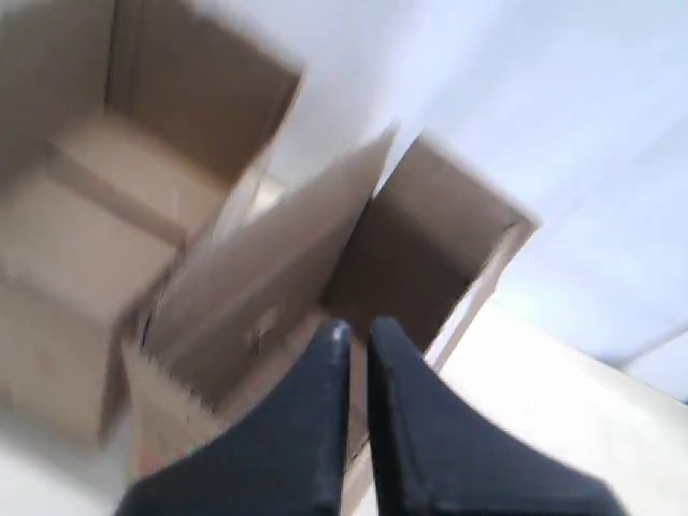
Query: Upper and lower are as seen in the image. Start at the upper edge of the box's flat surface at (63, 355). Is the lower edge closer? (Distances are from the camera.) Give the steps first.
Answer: Normal (right, down, forward): [-0.27, 0.66, -0.71]
Result: no
